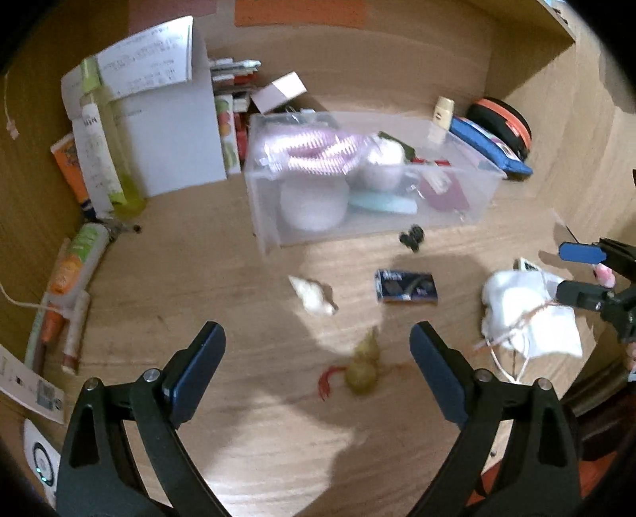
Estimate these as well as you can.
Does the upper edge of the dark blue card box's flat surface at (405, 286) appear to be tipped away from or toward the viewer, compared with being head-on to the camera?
away

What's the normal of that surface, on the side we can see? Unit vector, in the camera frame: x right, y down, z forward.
(0.04, -0.65, -0.76)

